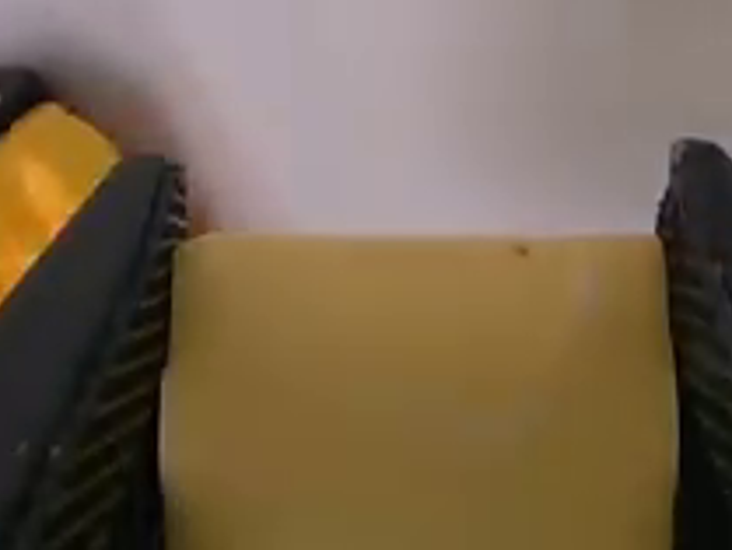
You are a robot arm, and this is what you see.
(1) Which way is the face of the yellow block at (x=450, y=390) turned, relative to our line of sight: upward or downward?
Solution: Upward.
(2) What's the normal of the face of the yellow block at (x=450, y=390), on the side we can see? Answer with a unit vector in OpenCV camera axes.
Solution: (-0.03, -0.24, -0.97)
